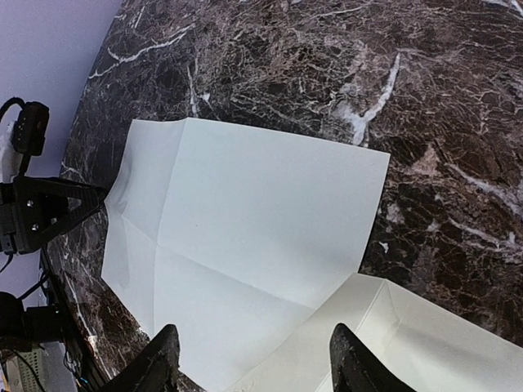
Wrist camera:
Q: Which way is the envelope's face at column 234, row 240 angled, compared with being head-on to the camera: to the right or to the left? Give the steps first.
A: Normal (right, down, forward): [-0.56, -0.10, -0.83]
Result: left
